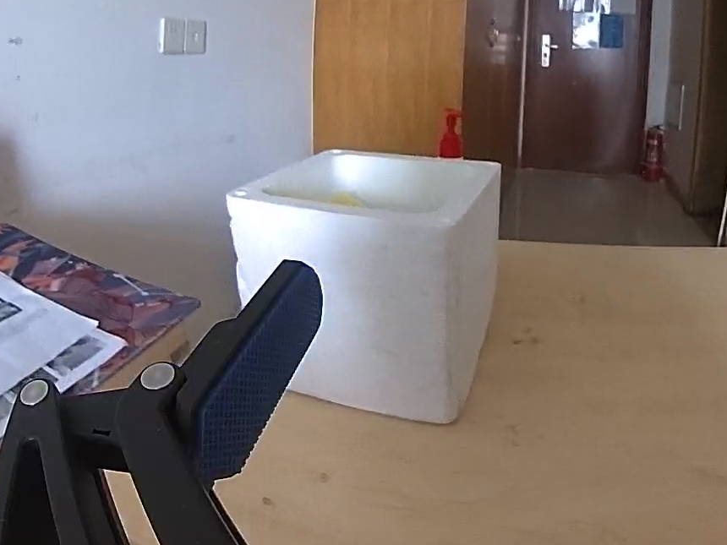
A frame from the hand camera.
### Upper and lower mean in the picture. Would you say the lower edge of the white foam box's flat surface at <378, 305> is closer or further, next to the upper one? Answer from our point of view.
Further

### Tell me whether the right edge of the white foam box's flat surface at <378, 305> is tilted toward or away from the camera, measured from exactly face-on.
Toward

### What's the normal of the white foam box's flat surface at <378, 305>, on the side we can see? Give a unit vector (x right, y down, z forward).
x=-0.39, y=0.40, z=-0.83

